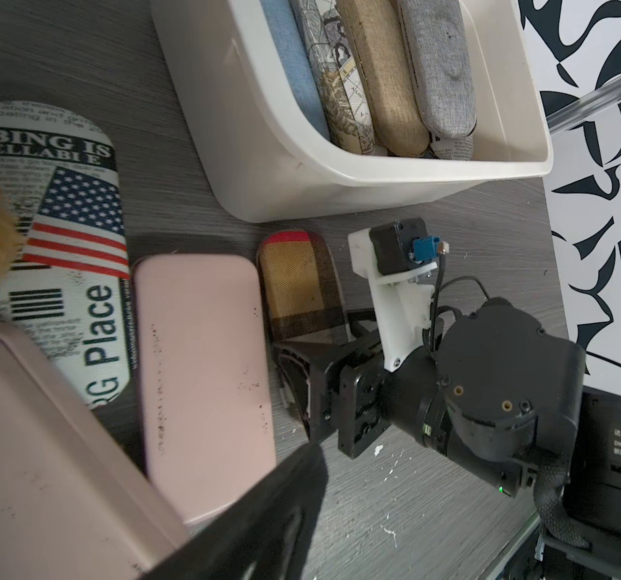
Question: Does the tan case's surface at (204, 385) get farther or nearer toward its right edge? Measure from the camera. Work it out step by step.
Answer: Normal (right, down, forward): x=0.42, y=-0.15, z=-0.89
Result: farther

